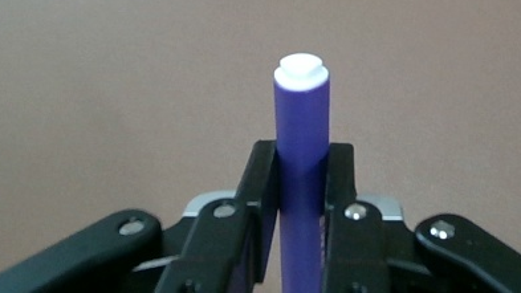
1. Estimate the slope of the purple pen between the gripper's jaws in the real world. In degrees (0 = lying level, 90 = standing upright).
56°
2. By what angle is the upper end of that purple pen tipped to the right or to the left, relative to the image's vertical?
0°
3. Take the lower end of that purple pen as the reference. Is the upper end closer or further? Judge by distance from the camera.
closer
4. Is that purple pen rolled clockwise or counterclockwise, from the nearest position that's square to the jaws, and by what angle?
CW by 2°
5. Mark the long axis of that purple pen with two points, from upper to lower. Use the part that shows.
(301, 53) and (303, 292)
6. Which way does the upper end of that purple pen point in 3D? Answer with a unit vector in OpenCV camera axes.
x=-0.05, y=-0.81, z=-0.59
